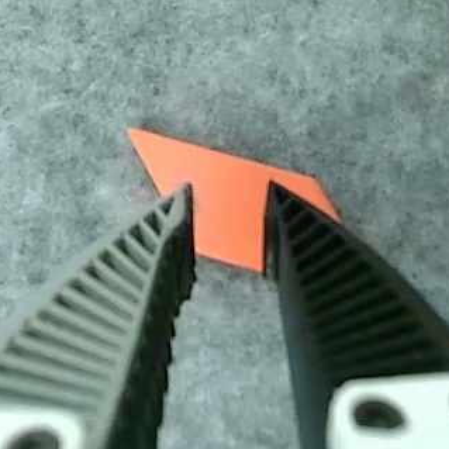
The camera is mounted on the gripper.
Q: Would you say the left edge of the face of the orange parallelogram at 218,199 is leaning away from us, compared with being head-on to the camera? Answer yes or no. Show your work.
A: Normal (right, down, forward): [-0.13, 0.11, -0.98]
Result: Yes.
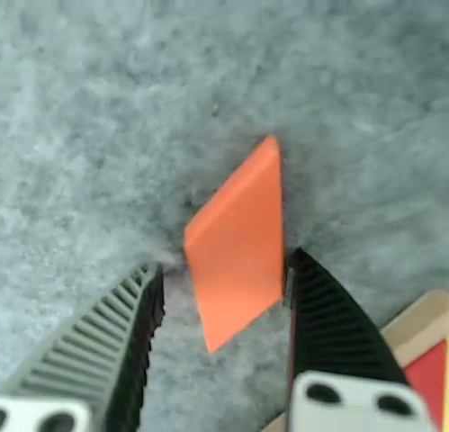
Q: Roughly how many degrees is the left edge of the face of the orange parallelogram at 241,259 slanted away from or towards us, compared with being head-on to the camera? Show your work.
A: Normal (right, down, forward): [0.00, 0.58, -0.81]
Result: 3 degrees towards.
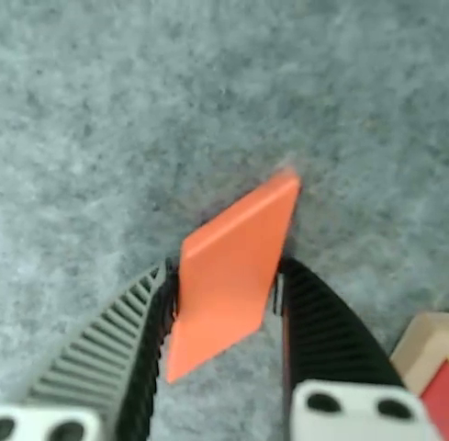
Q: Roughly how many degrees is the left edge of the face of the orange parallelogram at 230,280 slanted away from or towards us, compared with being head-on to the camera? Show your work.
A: Normal (right, down, forward): [0.09, 0.54, -0.83]
Result: 8 degrees towards.
